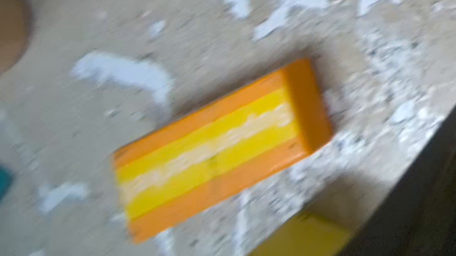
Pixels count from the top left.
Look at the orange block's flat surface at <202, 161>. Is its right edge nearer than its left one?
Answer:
yes
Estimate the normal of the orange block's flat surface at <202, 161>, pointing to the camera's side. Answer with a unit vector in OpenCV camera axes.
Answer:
[-0.61, 0.27, -0.74]
